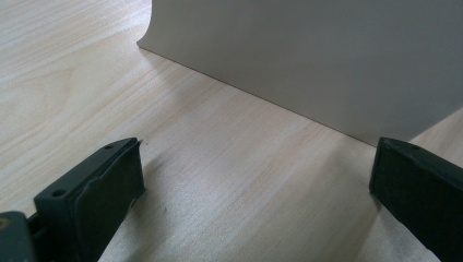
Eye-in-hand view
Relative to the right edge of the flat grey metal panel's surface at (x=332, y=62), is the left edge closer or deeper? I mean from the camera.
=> Deeper
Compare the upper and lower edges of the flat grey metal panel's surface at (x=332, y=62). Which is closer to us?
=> The upper edge
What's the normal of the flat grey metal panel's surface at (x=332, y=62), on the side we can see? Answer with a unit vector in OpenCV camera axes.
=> x=-0.47, y=0.75, z=-0.45
